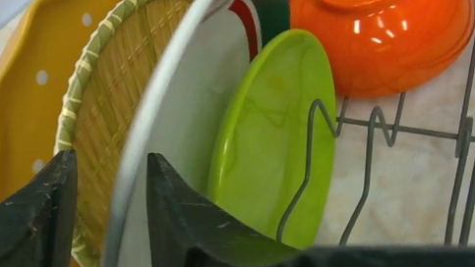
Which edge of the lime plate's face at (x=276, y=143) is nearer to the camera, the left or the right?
Left.
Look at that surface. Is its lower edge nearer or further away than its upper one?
Further away.
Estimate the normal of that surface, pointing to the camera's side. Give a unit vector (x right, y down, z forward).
(0.86, 0.10, -0.51)
